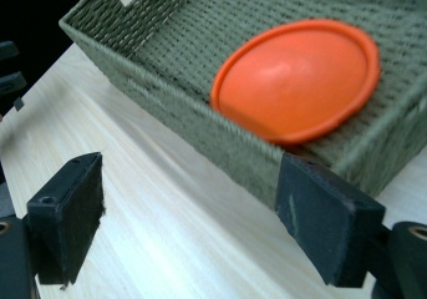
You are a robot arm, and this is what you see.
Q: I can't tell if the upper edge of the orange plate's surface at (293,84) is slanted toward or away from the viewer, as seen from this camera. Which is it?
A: Away from the viewer
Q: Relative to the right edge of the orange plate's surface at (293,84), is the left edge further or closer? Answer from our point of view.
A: Further
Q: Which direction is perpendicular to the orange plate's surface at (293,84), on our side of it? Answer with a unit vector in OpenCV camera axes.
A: (-0.34, -0.43, -0.84)
